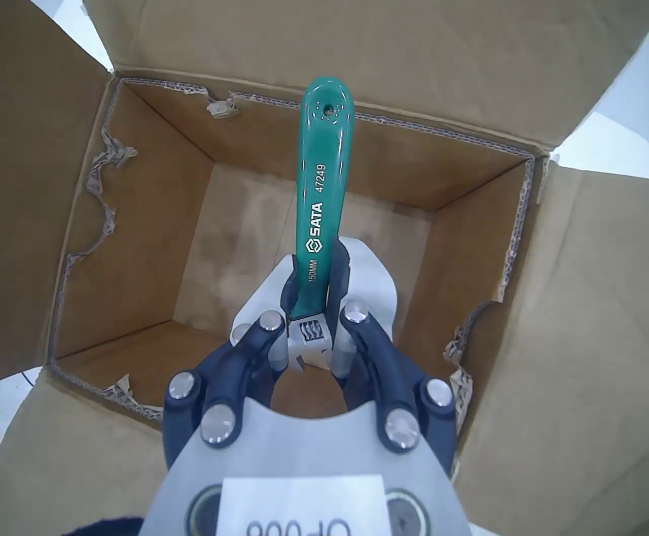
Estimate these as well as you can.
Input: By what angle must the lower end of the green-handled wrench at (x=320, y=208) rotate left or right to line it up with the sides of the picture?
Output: turn it right by 6°
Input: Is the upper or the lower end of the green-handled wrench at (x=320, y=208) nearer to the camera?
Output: upper
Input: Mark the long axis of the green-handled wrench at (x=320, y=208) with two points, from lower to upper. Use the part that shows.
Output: (x=308, y=320) and (x=333, y=77)
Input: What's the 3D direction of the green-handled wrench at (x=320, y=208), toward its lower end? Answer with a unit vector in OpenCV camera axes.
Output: (-0.11, 0.91, 0.39)
